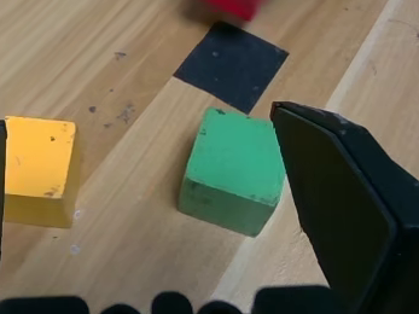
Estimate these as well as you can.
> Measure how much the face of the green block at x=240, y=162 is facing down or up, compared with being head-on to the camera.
Up by 27°.
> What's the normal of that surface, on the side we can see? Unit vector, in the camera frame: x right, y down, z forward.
(0.12, -0.45, -0.88)
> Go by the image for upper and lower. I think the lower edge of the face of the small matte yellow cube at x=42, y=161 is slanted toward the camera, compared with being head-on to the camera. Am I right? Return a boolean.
True
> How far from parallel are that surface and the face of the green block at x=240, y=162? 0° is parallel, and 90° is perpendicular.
2°.
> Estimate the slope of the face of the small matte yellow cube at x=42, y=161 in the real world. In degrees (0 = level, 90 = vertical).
1°.
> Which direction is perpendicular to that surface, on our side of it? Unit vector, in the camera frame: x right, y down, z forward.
(0.15, -0.45, -0.88)
